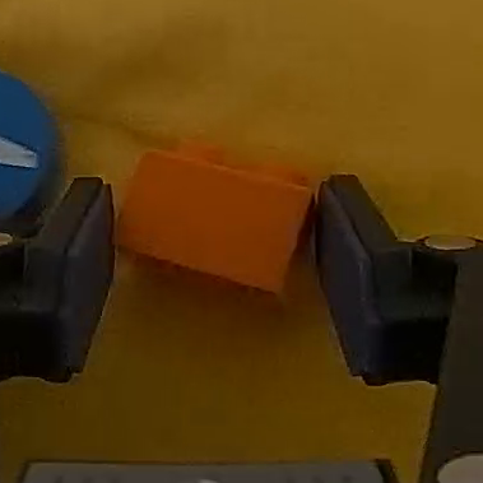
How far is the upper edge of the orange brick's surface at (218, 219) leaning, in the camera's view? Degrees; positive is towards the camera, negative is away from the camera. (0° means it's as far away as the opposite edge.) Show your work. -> Normal (right, down, forward): [-0.06, -0.32, -0.94]
Result: -20
